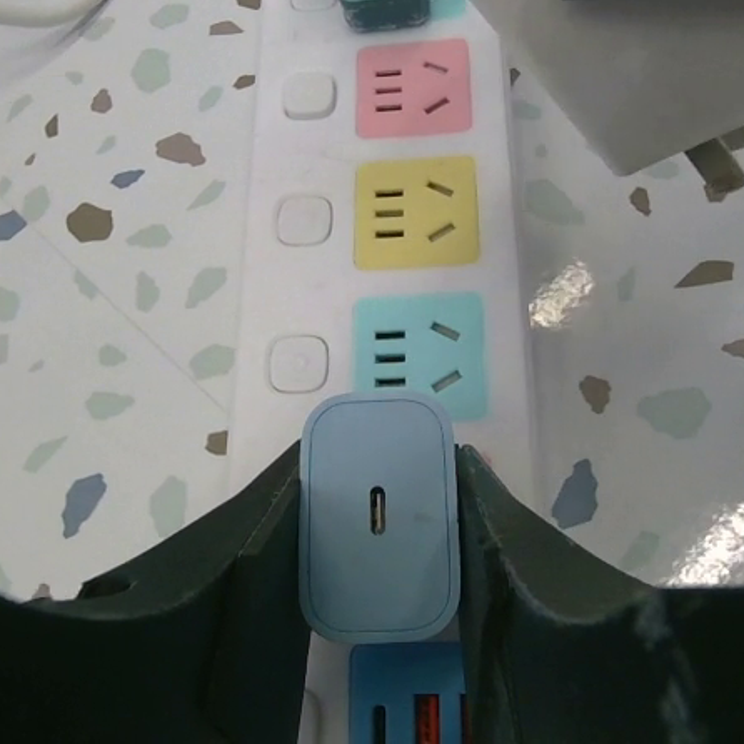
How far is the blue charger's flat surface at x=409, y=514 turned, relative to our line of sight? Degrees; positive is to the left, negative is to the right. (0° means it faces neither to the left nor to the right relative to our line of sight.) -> 3
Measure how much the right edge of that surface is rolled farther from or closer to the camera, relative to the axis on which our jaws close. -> closer by 3°
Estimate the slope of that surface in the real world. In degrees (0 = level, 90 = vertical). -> 5°
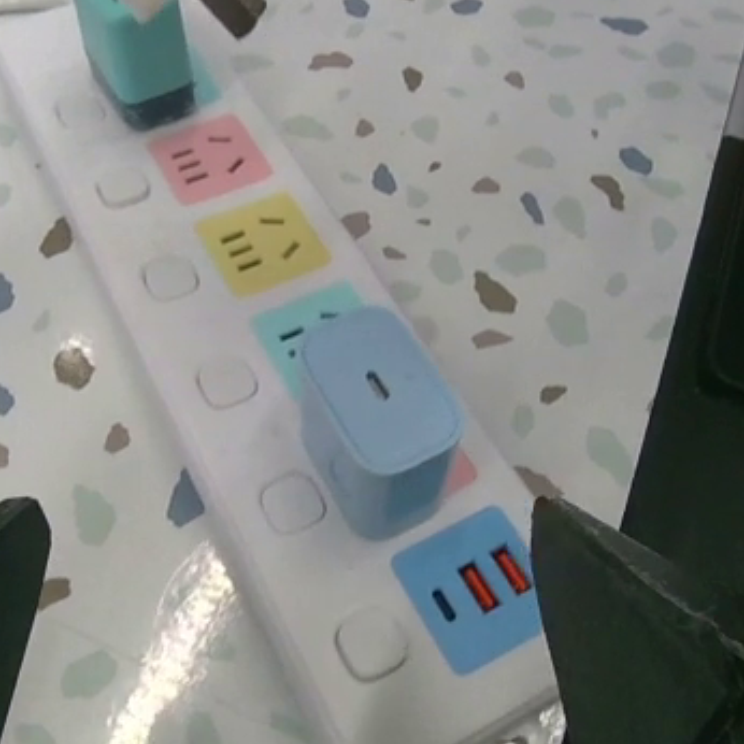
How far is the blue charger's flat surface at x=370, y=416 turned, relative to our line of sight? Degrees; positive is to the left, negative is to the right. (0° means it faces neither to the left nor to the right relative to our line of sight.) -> -1
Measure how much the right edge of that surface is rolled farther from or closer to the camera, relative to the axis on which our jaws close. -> closer by 3°
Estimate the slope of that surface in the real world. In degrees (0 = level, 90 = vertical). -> 5°
